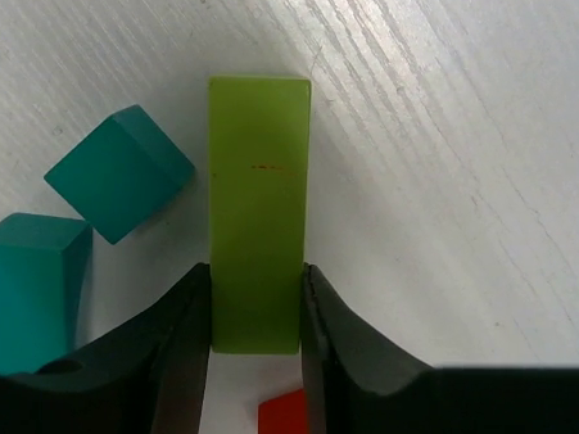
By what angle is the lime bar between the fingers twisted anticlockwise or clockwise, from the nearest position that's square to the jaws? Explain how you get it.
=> Ends: upper (254, 76); lower (257, 353)
Axis, lower to upper (right, down, forward): (0.01, -0.96, -0.29)
Fingers: (-0.01, -0.77, 0.64)
Result: 0 degrees
